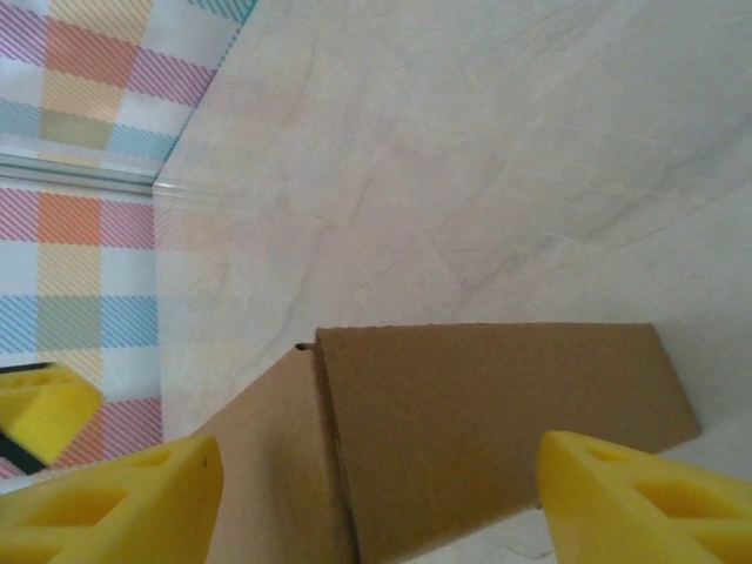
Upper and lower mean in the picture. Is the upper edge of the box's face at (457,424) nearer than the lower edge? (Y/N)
N
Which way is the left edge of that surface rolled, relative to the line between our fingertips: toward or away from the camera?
Toward the camera.
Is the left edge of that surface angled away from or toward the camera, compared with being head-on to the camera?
Toward the camera.
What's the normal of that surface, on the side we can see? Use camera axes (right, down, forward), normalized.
x=0.52, y=-0.47, z=-0.72
